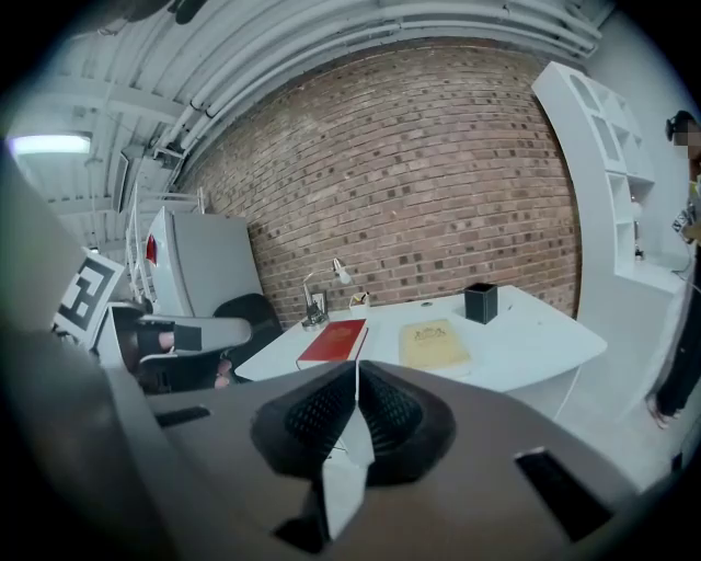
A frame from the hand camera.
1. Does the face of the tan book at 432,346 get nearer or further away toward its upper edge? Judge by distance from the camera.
Further away.
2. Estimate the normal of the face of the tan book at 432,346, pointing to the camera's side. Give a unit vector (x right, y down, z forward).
[-0.25, -0.95, -0.19]
